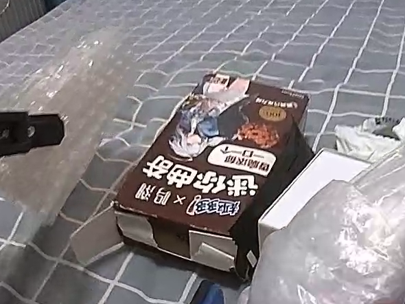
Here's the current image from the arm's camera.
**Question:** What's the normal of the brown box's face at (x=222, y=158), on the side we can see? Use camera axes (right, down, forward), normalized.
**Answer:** [-0.10, -0.75, -0.65]

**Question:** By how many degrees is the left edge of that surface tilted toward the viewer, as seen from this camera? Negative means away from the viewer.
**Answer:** -6

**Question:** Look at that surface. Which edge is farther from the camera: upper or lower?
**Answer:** the upper edge

